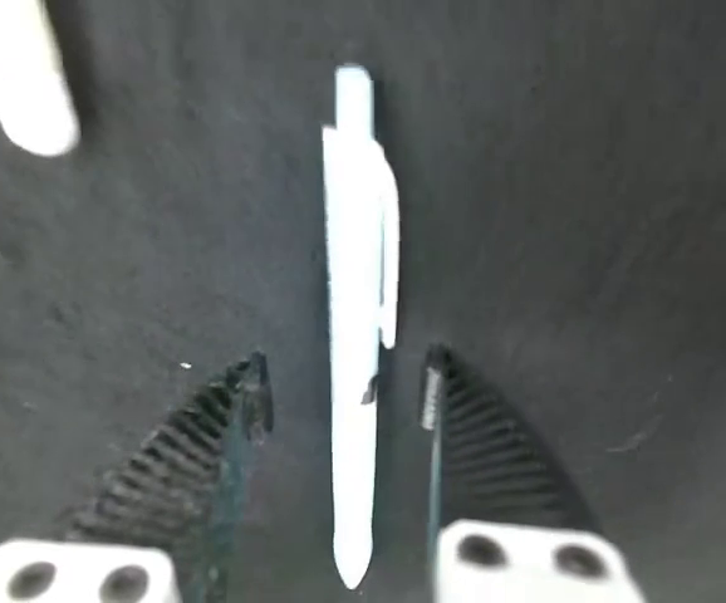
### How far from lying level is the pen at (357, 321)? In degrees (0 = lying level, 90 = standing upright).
2 degrees

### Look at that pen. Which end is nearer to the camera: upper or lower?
the upper end

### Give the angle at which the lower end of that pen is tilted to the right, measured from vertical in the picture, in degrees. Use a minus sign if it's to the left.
-1

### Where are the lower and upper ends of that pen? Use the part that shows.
(353, 588) and (362, 65)

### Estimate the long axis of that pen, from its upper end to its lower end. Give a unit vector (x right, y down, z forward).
x=-0.02, y=0.87, z=0.49

